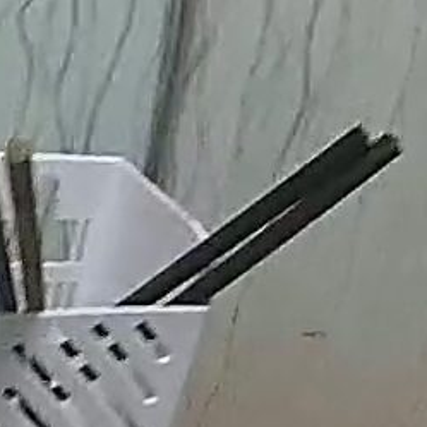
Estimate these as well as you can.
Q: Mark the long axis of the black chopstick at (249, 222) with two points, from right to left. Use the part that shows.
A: (367, 132) and (129, 310)
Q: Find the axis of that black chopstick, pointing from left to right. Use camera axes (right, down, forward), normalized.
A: [0.76, -0.56, -0.34]
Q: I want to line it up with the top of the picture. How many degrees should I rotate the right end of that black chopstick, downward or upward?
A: Turn it 37 deg downward.
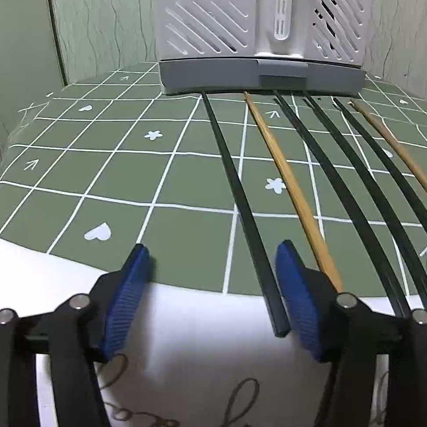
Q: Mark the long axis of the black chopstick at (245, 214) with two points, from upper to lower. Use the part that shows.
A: (203, 92) and (284, 336)
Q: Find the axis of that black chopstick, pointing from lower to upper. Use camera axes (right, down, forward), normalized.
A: [-0.17, -0.73, 0.66]
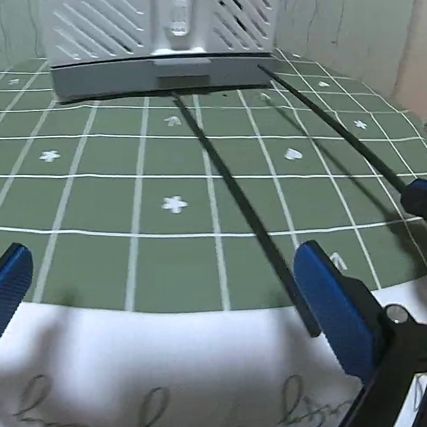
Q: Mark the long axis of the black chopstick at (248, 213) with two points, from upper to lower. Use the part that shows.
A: (172, 92) and (318, 336)
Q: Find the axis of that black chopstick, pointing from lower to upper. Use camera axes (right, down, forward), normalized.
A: [-0.37, -0.72, 0.58]
